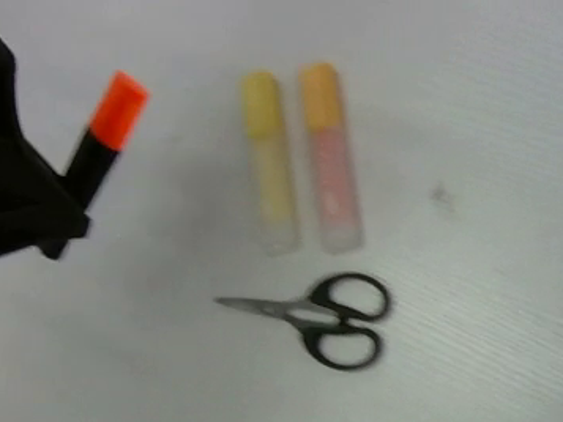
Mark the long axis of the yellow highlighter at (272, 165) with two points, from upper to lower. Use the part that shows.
(258, 71) and (285, 251)
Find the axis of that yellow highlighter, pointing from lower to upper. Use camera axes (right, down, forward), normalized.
(-0.14, -0.96, 0.26)
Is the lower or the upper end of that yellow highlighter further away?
the upper end
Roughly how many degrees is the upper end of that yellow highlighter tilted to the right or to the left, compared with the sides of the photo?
to the left by 9°
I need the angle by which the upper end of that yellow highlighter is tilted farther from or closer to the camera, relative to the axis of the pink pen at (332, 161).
farther from the camera by 4°
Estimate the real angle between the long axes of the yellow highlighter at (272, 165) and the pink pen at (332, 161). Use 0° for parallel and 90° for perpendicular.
4°
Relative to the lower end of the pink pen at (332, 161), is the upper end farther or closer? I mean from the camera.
farther
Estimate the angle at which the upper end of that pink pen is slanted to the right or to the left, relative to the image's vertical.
to the left by 7°
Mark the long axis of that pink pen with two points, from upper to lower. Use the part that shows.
(319, 64) and (343, 251)
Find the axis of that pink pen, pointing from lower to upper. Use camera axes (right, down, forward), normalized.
(-0.12, -0.97, 0.20)
